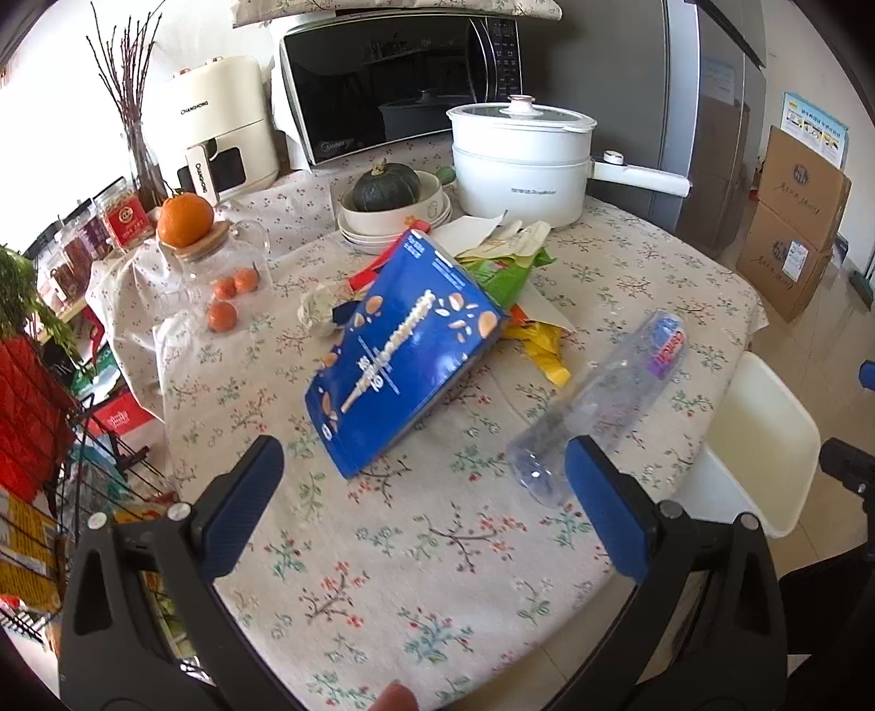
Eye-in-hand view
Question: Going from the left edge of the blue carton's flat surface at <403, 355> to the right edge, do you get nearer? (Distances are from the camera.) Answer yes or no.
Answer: Yes.

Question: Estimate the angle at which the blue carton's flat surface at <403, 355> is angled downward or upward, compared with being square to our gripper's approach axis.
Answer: 16 deg upward.

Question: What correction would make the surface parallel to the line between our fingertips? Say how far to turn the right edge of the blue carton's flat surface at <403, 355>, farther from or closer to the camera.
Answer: Turn it 35 deg farther from the camera.

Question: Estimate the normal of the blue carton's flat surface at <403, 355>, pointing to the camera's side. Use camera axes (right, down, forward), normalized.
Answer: x=-0.52, y=0.02, z=-0.85

